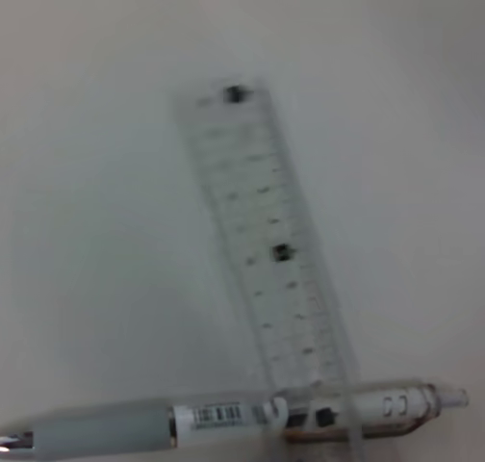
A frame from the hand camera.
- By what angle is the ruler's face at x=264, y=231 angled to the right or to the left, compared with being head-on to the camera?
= 17 deg right
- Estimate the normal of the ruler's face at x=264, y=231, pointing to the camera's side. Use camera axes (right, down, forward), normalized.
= (0.26, 0.01, -0.97)
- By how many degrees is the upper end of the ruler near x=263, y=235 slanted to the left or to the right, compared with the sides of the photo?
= 18 deg left
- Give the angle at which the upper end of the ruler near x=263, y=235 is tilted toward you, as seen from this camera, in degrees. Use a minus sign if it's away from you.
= 7
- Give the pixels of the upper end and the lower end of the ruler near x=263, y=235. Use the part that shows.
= x=213, y=78 and x=315, y=398
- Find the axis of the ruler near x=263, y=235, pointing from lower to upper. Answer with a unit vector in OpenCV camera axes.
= (-0.30, -0.95, -0.09)
